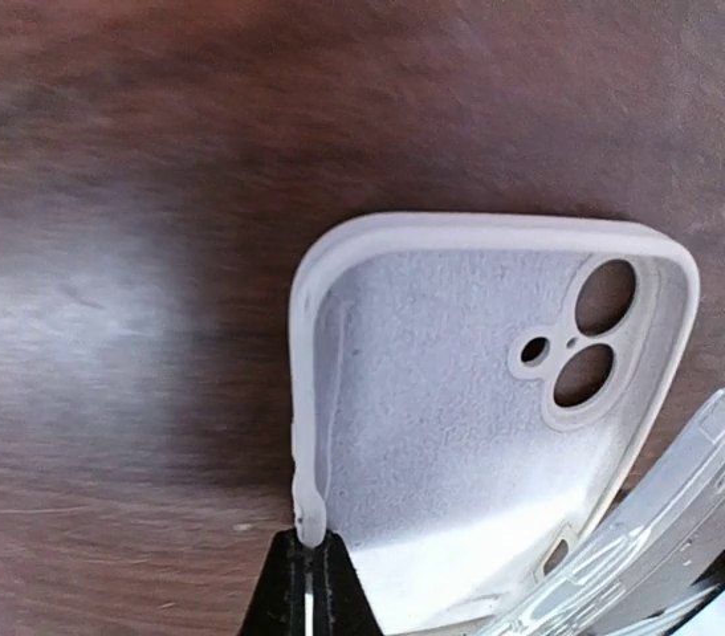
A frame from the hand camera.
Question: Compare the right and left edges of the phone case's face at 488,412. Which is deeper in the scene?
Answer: Right

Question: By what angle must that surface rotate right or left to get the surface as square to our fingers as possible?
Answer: Turn it 2 degrees left

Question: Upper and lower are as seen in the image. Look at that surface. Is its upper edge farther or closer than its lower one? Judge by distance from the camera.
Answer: Closer

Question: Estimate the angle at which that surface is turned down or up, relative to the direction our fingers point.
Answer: 2 degrees down

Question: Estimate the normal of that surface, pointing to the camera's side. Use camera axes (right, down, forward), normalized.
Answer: [0.15, 0.44, -0.88]

